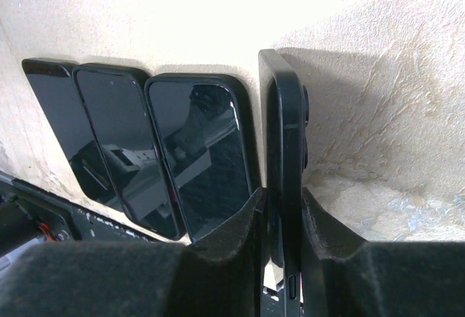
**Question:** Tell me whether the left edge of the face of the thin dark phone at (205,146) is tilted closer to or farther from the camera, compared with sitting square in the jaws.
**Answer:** Farther

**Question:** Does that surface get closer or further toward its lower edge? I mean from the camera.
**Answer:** Further

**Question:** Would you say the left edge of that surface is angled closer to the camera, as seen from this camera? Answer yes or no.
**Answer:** No

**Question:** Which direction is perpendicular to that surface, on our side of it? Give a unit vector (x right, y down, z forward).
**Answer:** [-0.56, 0.44, -0.70]

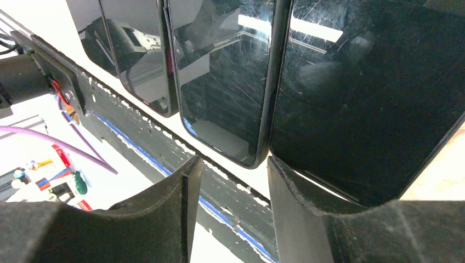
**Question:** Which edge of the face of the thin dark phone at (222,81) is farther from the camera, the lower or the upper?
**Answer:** Lower

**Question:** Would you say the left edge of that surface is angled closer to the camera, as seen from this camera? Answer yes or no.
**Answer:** No

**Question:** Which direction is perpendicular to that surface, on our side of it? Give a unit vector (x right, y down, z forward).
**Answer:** [-0.62, 0.48, -0.62]

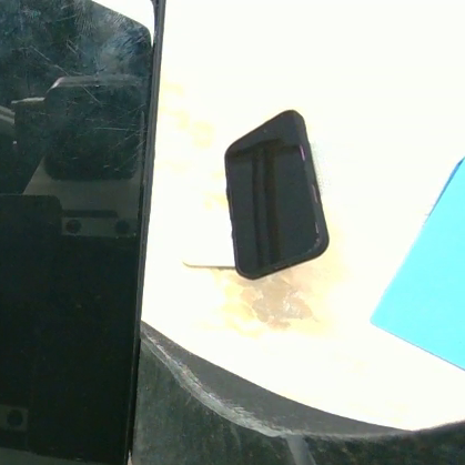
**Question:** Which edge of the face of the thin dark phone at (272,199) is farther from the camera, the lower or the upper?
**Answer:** Upper

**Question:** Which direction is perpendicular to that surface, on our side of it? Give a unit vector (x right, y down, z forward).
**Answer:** [-0.58, -0.38, -0.72]

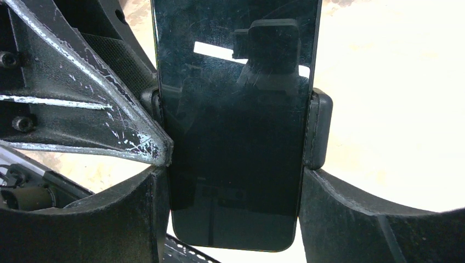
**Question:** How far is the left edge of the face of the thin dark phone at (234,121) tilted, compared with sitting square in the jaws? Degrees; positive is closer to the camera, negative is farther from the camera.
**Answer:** -5

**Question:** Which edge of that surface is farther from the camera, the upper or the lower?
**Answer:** Lower

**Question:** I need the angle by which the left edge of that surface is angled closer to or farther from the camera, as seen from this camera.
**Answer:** Farther by 5 deg

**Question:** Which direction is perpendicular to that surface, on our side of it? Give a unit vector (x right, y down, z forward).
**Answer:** [-0.10, 0.25, -0.96]

